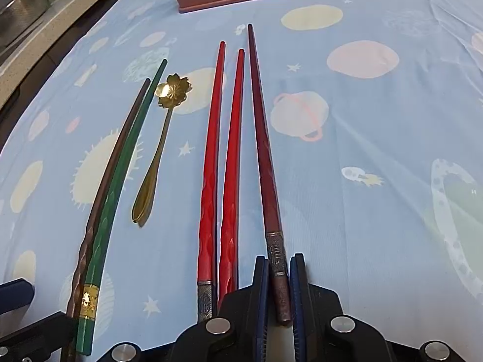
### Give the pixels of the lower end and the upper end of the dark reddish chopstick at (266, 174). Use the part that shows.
(285, 325) and (250, 23)

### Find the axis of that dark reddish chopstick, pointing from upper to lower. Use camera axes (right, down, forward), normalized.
x=0.05, y=0.81, z=-0.59

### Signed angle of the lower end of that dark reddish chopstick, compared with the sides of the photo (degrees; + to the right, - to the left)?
7

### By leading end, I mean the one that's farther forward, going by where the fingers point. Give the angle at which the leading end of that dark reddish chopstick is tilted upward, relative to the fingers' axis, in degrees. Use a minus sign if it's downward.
42

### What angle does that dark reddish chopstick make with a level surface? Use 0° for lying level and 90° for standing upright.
1 degree.

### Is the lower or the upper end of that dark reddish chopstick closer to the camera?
Lower.

